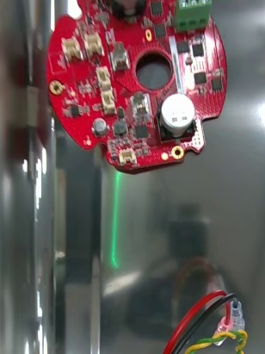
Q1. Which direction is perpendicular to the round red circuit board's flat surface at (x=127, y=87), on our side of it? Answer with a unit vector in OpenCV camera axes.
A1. x=0.00, y=-0.16, z=-0.99

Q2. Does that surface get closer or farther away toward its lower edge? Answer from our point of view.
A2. closer

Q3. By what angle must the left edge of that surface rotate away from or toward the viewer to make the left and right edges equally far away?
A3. 0°

